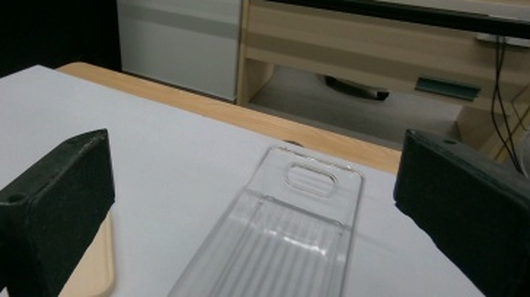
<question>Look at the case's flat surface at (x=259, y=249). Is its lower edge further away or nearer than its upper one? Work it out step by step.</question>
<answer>Normal (right, down, forward): (0.06, -0.82, -0.56)
Result: Nearer.</answer>
